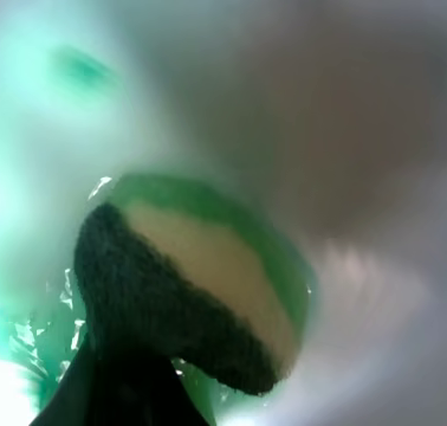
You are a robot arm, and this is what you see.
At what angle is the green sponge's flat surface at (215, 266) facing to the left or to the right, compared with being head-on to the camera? to the right by 37°
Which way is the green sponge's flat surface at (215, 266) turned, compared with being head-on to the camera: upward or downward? downward
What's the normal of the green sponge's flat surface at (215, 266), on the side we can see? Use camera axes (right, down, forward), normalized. (0.57, 0.29, -0.77)
